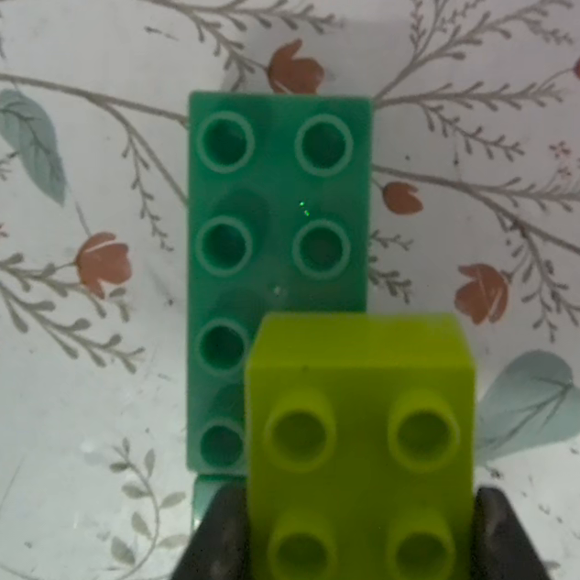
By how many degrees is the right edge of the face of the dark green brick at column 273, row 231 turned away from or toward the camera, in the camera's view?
Toward the camera by 9 degrees.

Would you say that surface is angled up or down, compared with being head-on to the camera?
Down.

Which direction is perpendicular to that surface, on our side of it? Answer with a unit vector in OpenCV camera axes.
[-0.12, 0.24, -0.96]

